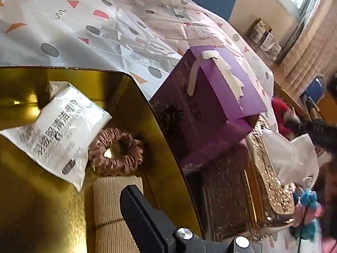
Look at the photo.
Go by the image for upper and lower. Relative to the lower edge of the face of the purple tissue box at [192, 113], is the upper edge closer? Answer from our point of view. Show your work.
Normal (right, down, forward): [-0.75, -0.14, -0.65]
Result: no

